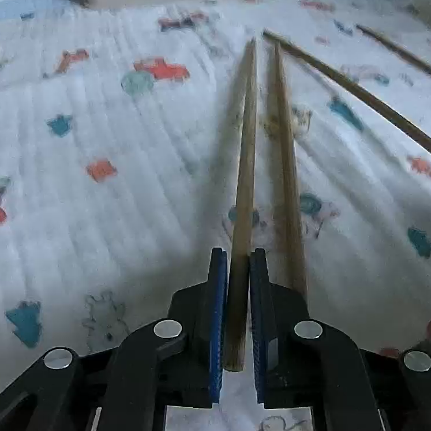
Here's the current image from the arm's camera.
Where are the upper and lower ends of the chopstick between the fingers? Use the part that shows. (x=254, y=39) and (x=233, y=371)
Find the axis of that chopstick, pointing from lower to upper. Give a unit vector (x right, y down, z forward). (0.10, -0.77, 0.63)
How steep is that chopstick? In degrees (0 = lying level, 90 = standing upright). 3 deg
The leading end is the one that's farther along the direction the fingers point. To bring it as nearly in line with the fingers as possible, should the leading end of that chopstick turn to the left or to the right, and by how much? turn it to the left by 4 deg
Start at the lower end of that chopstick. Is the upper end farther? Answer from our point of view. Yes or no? yes
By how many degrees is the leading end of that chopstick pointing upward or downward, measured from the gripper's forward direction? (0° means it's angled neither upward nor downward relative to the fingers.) upward by 28 deg
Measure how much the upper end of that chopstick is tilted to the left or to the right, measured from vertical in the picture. to the right by 4 deg
